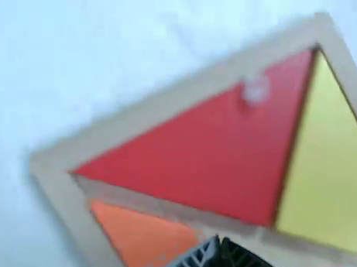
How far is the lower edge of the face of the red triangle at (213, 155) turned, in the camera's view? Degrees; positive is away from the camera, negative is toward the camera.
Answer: -6
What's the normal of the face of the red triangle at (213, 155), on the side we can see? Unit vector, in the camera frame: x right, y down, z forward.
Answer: (0.02, -0.16, -0.99)
